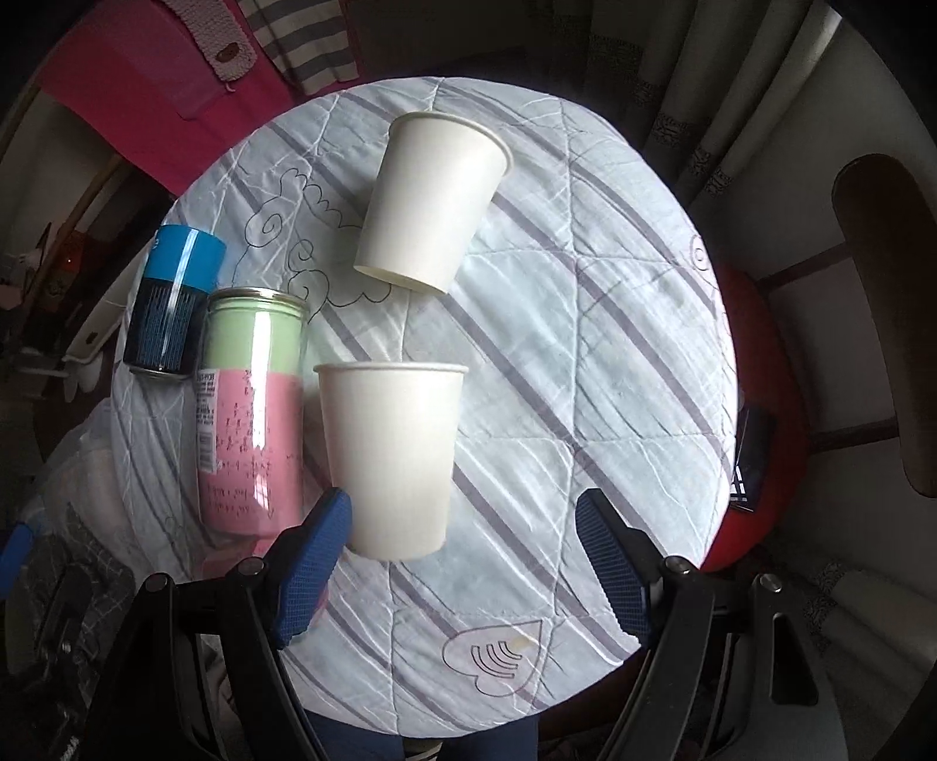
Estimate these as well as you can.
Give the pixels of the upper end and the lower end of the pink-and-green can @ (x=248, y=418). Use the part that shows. (x=257, y=288) and (x=258, y=548)
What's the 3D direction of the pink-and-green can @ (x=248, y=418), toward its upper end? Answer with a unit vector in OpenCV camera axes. (-0.01, -1.00, 0.10)
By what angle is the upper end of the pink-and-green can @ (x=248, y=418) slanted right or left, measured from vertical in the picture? 0°
